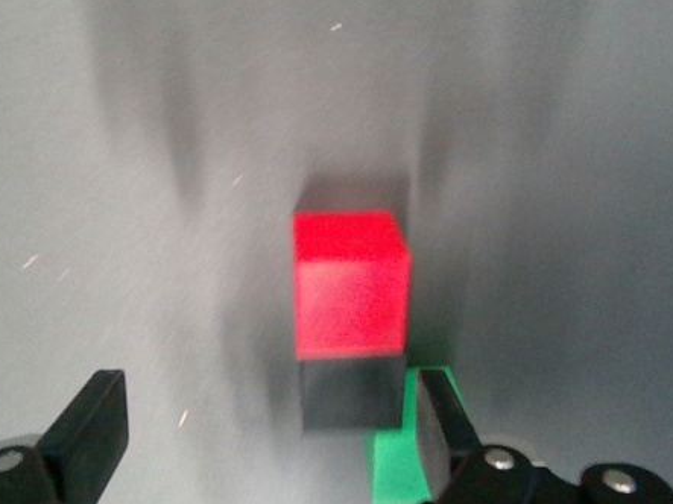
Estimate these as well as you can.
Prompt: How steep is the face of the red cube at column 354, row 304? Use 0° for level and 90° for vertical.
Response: 2°

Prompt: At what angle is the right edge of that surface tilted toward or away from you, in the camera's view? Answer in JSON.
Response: {"direction": "away", "degrees": 6}

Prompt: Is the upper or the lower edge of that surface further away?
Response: the lower edge

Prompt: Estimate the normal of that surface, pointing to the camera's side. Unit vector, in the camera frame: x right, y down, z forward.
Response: [0.06, 0.44, -0.90]

